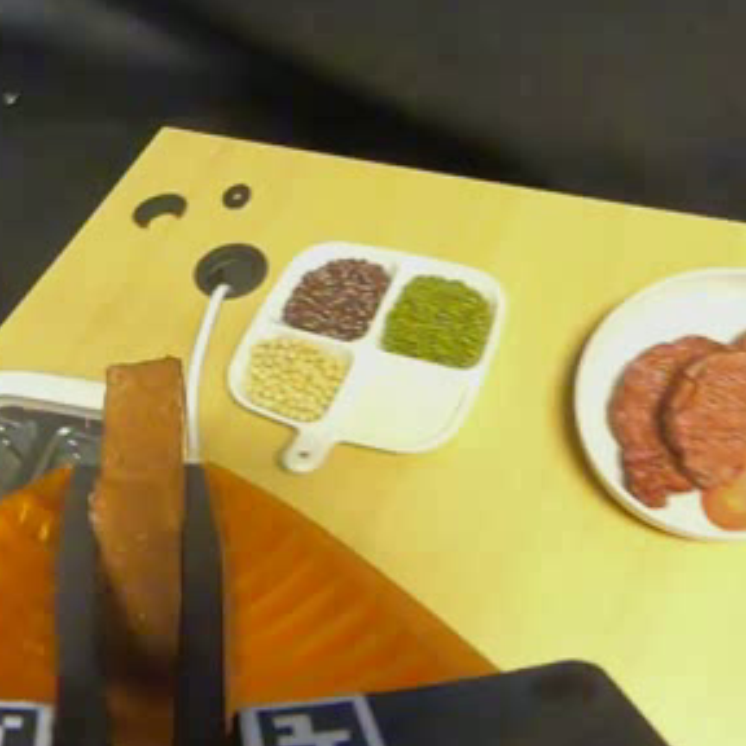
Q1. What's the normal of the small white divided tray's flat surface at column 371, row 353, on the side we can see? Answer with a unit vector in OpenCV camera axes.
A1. (-0.05, -0.53, -0.84)

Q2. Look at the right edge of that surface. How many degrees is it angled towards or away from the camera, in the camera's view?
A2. towards the camera by 4 degrees

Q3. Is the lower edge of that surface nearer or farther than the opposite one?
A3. nearer

